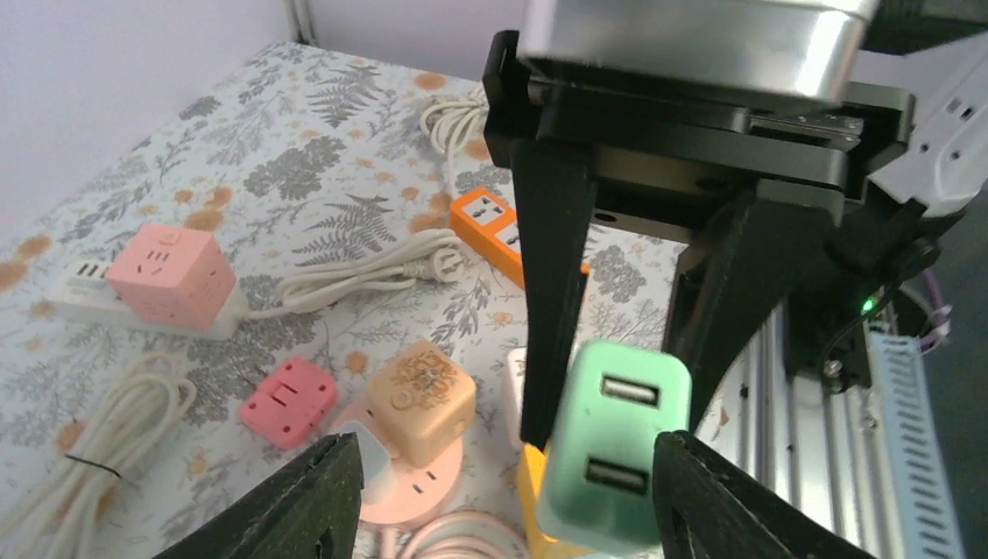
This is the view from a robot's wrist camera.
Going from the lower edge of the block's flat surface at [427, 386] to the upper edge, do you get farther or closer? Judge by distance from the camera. farther
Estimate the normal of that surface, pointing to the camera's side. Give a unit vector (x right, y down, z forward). (0.05, -0.61, -0.79)
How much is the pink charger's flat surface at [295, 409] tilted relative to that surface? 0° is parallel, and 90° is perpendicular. 0°
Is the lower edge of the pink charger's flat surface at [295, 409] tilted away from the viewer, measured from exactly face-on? nope
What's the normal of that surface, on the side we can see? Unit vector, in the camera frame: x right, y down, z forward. (0.06, -0.61, -0.79)
